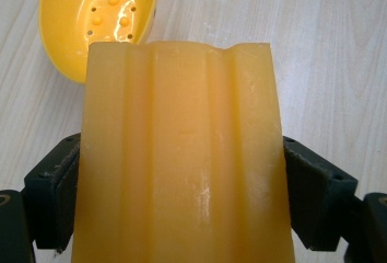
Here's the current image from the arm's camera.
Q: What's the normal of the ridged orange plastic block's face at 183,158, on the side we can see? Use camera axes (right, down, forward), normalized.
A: x=0.15, y=-0.18, z=-0.97
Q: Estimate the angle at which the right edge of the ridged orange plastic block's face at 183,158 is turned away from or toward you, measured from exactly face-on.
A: Away by 6°.
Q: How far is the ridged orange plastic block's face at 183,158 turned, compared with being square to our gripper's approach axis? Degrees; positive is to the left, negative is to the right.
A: 0
